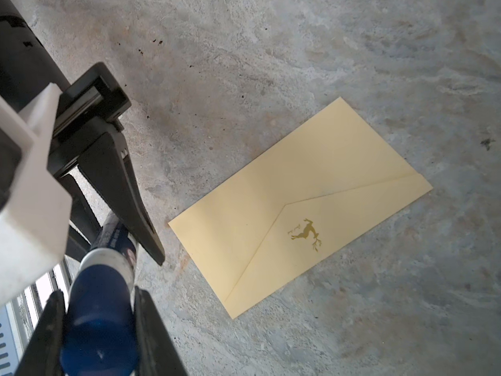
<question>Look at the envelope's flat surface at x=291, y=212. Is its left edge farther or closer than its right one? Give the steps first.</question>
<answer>Normal (right, down, forward): (0.21, -0.06, -0.98)
Result: Closer.</answer>
